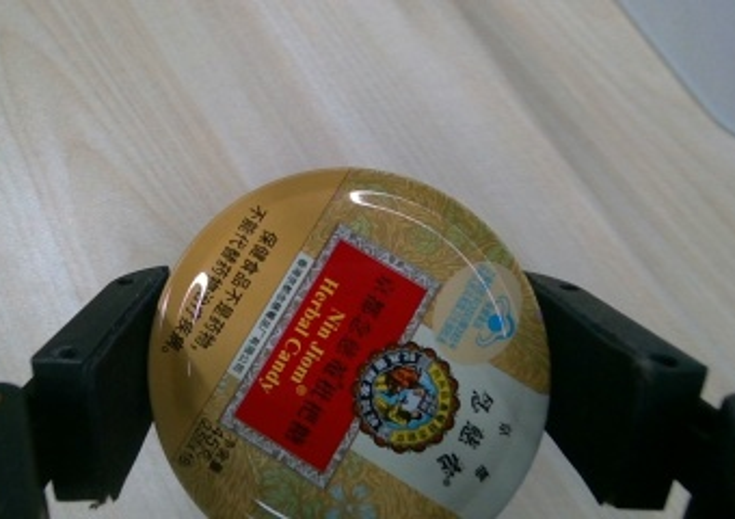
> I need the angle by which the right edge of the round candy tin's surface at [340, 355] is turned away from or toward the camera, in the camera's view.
away by 5 degrees
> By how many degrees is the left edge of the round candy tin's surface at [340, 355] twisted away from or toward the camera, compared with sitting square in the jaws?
away by 1 degree
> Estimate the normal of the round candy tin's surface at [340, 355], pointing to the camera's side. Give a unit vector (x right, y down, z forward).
(0.14, -0.13, -0.98)
